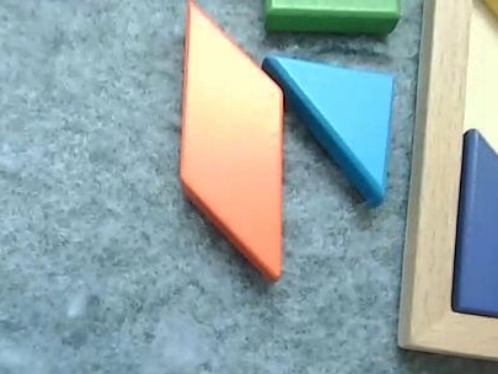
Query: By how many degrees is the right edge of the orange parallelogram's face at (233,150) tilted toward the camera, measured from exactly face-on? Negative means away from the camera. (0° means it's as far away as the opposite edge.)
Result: -3
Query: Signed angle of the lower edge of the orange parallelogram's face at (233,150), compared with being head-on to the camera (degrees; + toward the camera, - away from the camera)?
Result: 23
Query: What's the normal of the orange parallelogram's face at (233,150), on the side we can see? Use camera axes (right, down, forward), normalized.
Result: x=0.07, y=-0.34, z=-0.94
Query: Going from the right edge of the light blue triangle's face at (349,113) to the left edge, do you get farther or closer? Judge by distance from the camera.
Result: closer
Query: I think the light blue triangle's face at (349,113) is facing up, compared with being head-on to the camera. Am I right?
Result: yes
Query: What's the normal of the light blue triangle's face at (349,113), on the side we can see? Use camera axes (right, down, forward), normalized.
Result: x=0.09, y=-0.34, z=-0.94
